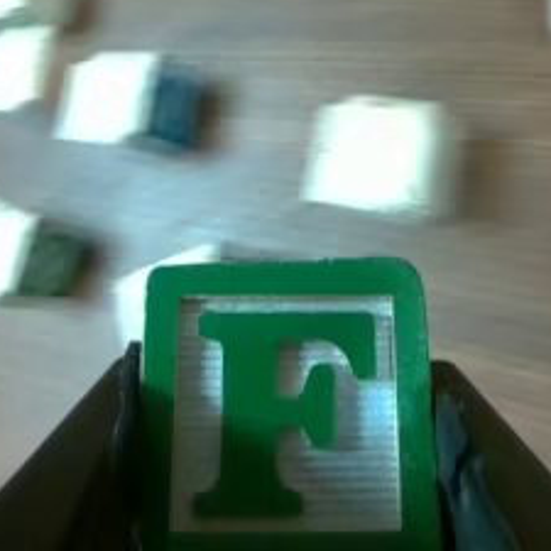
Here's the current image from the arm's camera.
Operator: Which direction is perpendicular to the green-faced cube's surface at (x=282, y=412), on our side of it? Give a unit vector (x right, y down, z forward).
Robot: x=-0.05, y=-0.11, z=-0.99
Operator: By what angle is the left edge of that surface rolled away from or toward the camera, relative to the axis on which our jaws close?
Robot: 1 degree away from the camera.
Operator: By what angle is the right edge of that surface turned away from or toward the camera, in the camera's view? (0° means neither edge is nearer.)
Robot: 2 degrees toward the camera.
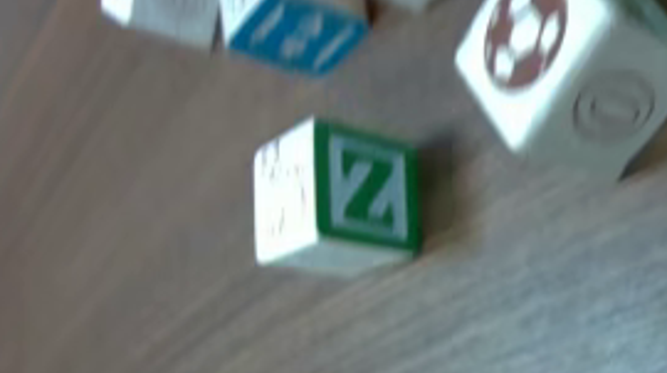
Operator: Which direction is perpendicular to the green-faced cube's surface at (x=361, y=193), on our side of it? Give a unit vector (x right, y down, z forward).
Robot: x=0.51, y=-0.25, z=-0.82
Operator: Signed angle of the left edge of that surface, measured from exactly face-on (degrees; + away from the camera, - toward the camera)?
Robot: -34
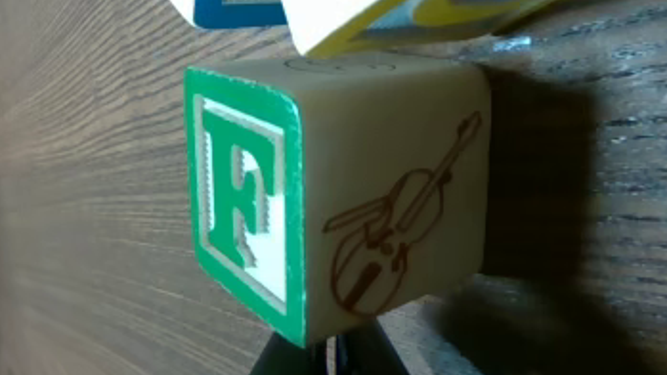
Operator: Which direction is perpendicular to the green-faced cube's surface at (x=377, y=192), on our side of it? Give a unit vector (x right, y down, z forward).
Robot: x=0.57, y=0.25, z=-0.78
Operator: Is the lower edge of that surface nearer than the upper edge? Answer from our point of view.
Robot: No.
